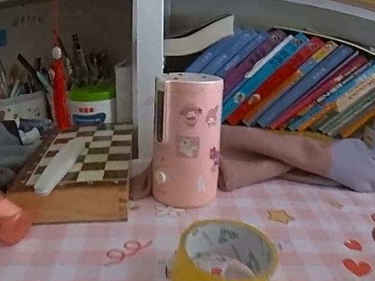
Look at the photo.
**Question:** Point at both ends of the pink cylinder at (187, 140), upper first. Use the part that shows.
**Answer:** (189, 73) and (184, 207)

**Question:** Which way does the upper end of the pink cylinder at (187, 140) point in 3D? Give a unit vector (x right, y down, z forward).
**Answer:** [0.04, -0.95, -0.30]

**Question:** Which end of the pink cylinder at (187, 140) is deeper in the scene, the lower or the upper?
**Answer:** Lower

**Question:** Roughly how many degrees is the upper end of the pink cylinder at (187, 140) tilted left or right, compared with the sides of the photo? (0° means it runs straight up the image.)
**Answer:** 2 deg right

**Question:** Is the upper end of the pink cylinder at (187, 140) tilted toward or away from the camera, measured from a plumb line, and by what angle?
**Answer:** 0 deg

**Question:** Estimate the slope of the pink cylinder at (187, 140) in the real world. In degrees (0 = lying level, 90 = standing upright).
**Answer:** 90 deg

